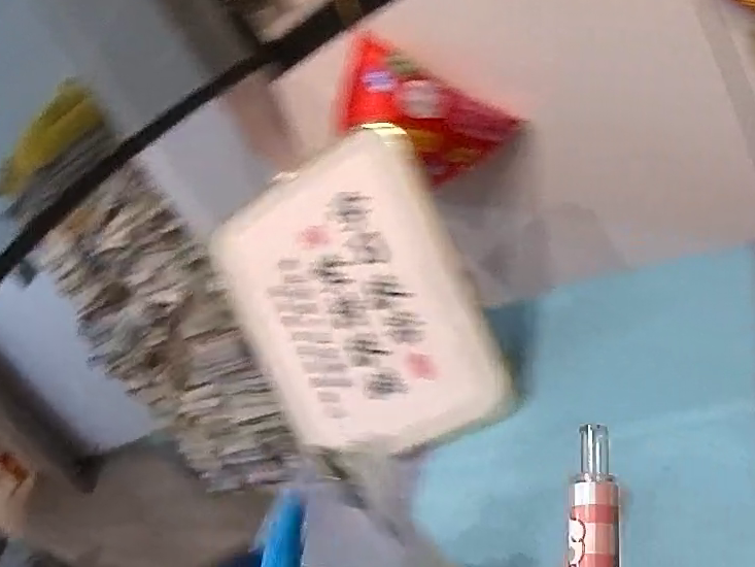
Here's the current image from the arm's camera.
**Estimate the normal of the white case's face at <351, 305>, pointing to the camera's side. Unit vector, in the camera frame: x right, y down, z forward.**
x=-0.42, y=0.12, z=-0.90

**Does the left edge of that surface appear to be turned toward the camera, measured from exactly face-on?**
No

